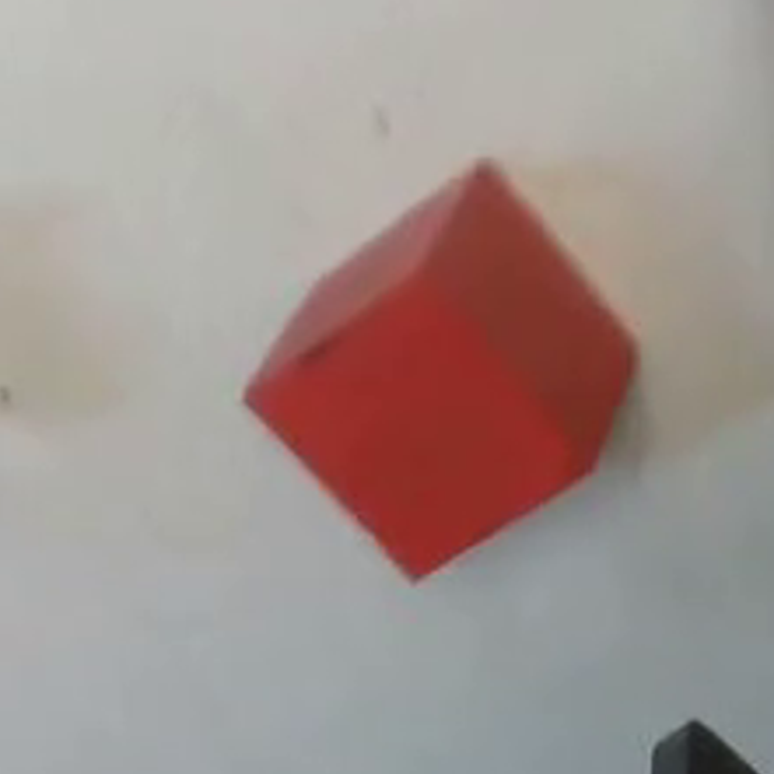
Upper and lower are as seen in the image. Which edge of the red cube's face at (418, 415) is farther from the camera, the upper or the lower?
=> the lower edge
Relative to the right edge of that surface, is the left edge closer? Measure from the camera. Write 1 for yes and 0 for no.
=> 0
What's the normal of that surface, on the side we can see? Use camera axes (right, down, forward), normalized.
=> x=-0.27, y=0.47, z=-0.84
